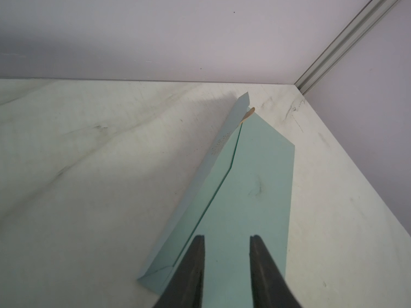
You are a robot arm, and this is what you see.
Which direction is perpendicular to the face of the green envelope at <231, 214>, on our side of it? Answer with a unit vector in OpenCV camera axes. [0.40, -0.50, -0.76]
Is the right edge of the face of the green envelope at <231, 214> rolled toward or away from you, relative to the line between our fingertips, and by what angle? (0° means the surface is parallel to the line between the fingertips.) Away by 30°.
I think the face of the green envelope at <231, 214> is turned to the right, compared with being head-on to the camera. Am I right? Yes.
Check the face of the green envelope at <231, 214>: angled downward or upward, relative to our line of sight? Up.
